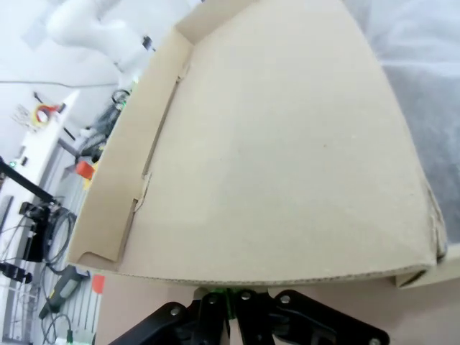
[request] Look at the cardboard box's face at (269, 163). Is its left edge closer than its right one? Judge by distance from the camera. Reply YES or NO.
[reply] NO
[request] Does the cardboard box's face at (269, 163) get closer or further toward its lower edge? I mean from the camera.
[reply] Closer
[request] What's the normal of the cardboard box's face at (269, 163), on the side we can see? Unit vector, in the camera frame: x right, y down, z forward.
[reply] [-0.61, -0.46, -0.65]
